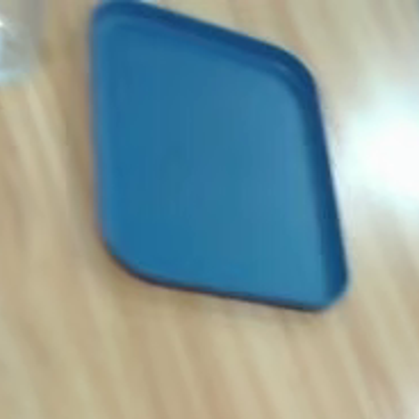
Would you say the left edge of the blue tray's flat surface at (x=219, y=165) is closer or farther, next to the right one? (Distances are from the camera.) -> closer
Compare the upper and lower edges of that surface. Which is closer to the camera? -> lower
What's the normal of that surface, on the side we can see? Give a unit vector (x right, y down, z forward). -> x=0.28, y=-0.67, z=-0.68
